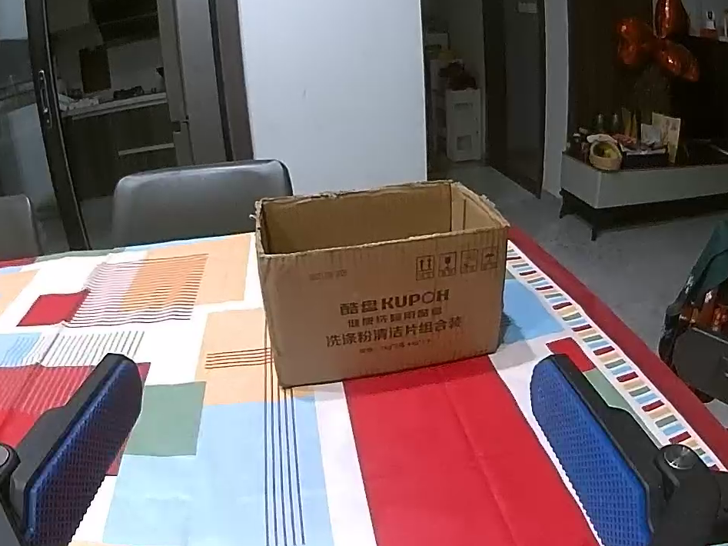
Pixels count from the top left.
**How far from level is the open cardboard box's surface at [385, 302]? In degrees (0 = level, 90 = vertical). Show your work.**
Normal (right, down, forward): [0.18, 0.48, -0.86]
Up: [-0.05, -0.88, -0.48]
Result: 89°.

